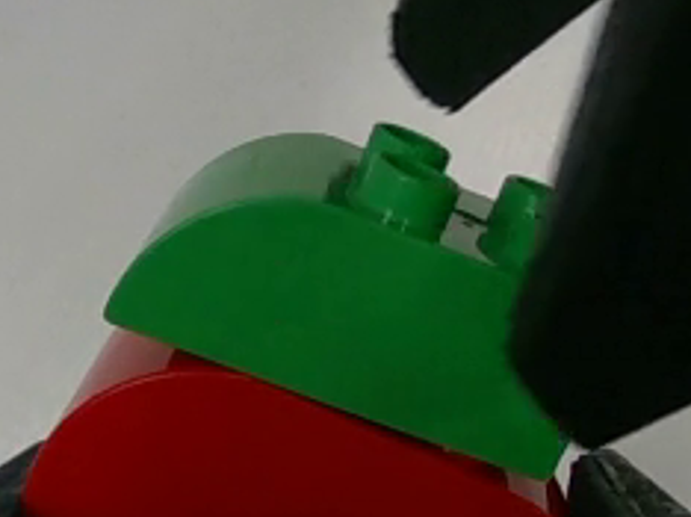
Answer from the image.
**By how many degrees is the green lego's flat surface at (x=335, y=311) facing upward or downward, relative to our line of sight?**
19° down

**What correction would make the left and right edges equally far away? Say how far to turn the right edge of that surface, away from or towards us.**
turn it 3° away from us

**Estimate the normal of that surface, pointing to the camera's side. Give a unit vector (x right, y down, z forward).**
x=-0.05, y=0.27, z=-0.96

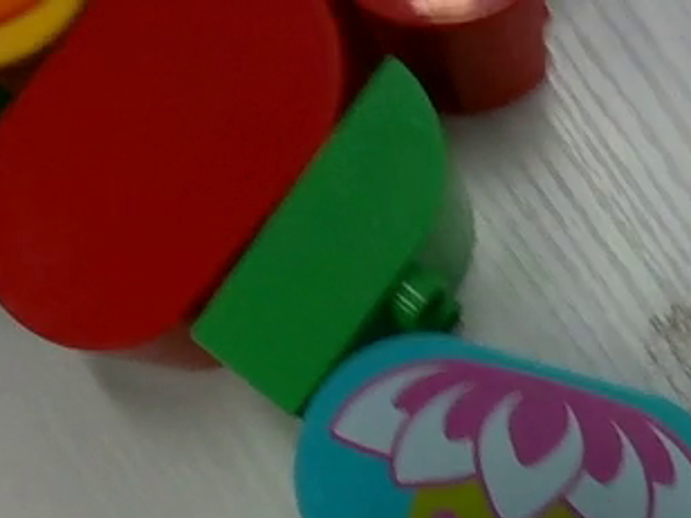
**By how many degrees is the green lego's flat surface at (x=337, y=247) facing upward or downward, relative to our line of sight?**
13° up

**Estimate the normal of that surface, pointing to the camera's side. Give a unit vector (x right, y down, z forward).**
x=-0.22, y=-0.20, z=-0.95

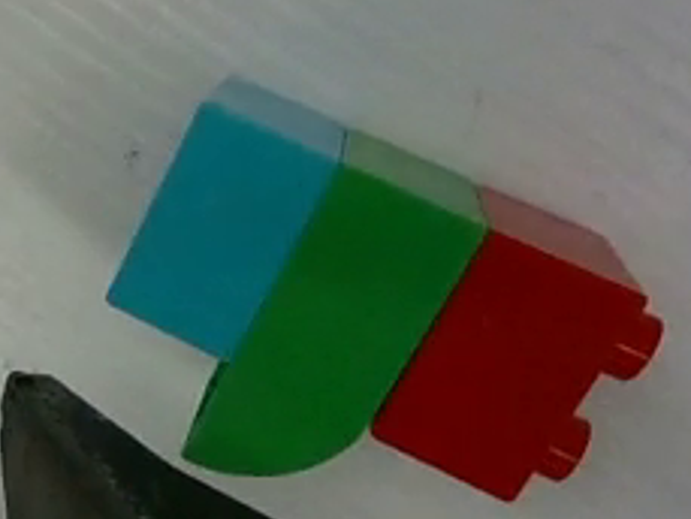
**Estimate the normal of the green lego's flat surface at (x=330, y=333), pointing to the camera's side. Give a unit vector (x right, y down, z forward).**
x=-0.01, y=0.27, z=-0.96

